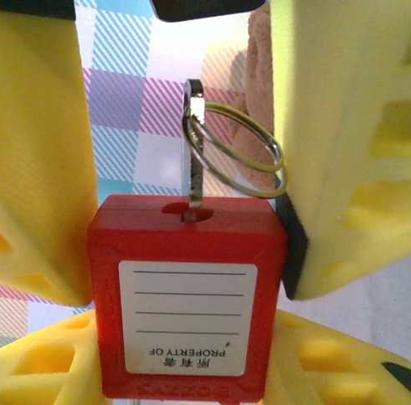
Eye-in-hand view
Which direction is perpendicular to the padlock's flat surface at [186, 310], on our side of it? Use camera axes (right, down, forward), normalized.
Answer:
(0.06, 0.35, -0.93)
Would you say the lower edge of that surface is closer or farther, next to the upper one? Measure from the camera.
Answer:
farther
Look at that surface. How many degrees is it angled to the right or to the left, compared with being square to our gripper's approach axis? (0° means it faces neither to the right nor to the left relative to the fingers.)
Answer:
0 degrees
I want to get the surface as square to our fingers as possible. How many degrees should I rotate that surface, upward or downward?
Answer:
turn it 5 degrees down
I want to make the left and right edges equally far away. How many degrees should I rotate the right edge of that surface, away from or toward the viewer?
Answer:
turn it 1 degree toward the viewer
